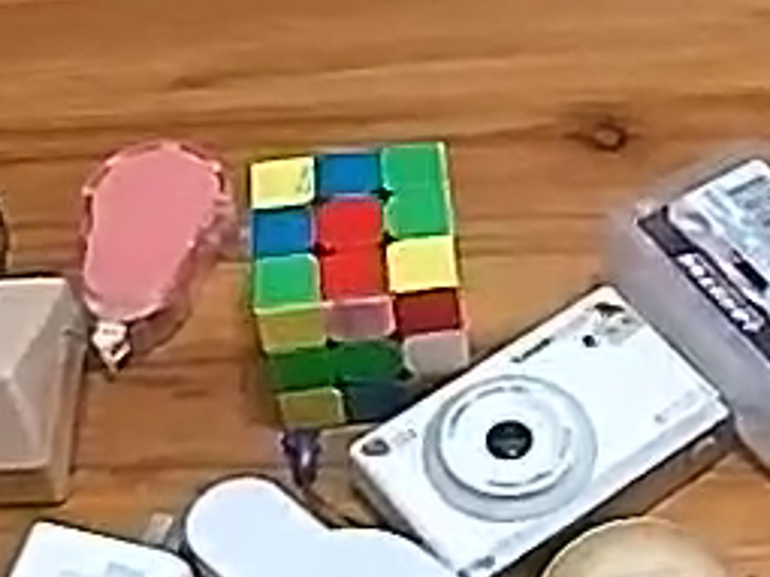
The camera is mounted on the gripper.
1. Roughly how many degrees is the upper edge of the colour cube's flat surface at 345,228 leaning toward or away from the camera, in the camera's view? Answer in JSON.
{"direction": "away", "degrees": 42}
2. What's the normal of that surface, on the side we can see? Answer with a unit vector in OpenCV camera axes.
x=-0.11, y=-0.63, z=-0.77
